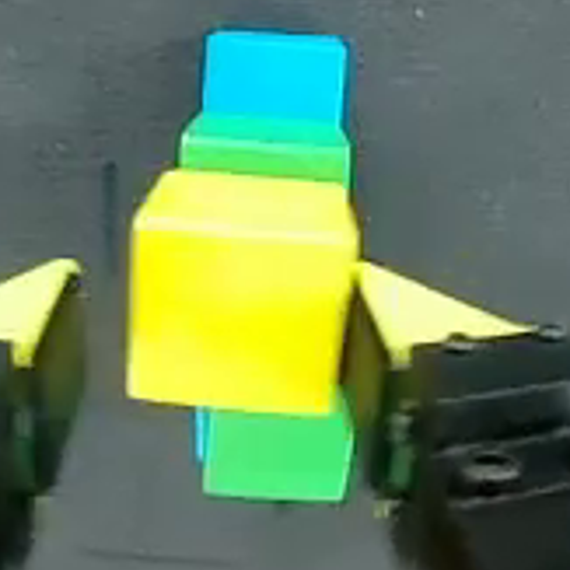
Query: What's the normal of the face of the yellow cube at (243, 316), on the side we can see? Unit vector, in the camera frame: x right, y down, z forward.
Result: (0.00, 0.36, -0.93)
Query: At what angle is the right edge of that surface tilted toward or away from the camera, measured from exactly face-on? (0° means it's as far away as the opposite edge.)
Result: 4° toward
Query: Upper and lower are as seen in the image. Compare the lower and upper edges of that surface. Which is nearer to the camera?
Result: Upper
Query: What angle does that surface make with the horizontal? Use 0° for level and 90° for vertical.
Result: 1°
